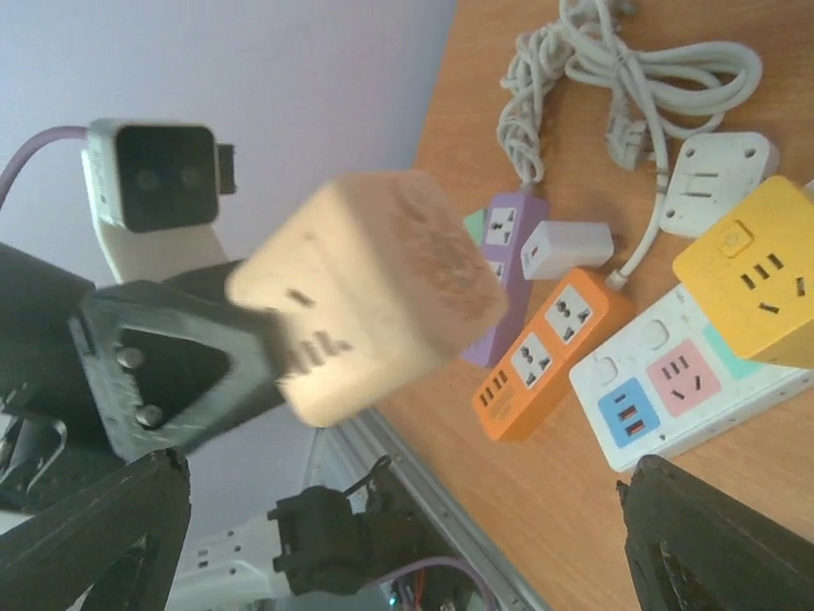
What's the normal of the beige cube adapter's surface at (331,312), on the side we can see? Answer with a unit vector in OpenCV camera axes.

x=-0.49, y=0.24, z=-0.84

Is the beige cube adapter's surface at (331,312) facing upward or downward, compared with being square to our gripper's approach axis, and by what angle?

11 deg up

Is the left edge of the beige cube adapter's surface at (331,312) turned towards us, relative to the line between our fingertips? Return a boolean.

false

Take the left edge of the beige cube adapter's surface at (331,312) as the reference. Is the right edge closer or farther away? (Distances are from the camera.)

closer

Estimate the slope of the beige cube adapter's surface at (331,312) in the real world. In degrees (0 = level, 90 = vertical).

37 deg

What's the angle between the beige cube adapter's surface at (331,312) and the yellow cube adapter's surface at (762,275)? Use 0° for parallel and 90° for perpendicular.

37 deg

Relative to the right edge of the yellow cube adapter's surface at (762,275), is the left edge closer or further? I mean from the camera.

further

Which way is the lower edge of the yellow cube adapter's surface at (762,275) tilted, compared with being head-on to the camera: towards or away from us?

towards

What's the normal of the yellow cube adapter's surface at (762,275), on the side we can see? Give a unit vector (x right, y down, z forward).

x=-0.87, y=-0.13, z=-0.47

